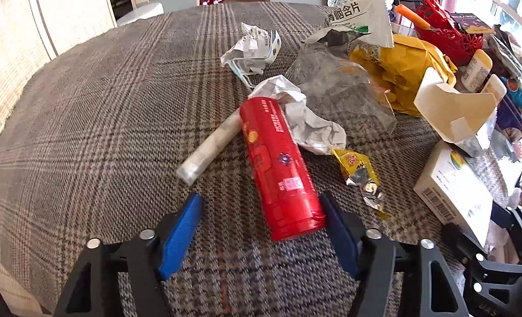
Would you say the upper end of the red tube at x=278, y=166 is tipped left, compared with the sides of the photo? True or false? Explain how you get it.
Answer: Ends: upper x=253, y=97; lower x=303, y=235
Result: true
